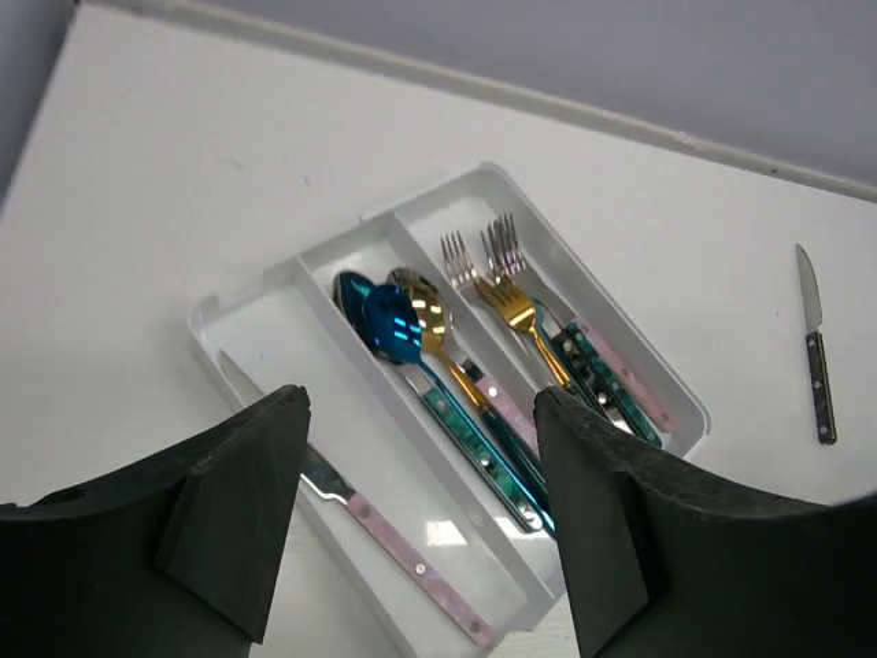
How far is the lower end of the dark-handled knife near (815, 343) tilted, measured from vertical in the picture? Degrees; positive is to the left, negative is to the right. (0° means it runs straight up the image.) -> -7
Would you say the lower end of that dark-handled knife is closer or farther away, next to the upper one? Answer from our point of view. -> Closer.
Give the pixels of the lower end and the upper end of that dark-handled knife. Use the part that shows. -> (826, 444) and (803, 243)
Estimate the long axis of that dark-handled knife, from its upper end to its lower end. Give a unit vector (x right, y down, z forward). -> (-0.28, 0.79, -0.54)
